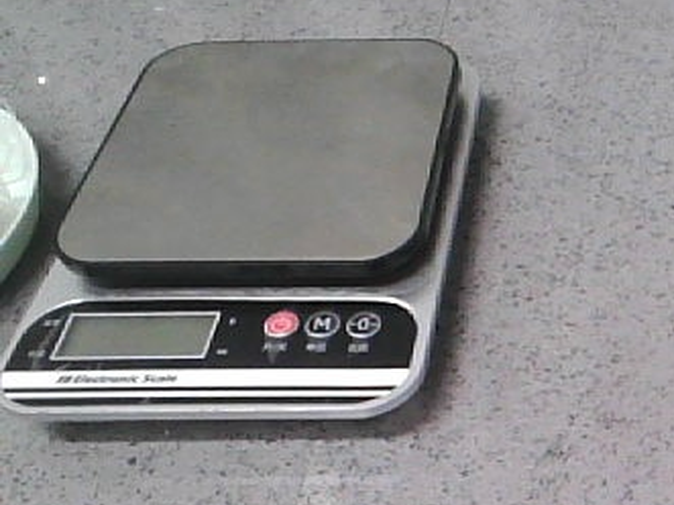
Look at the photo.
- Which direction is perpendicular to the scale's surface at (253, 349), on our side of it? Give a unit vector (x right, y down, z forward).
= (-0.27, -0.65, -0.72)
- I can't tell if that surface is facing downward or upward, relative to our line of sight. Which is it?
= Upward.
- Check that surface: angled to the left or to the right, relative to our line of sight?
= To the left.
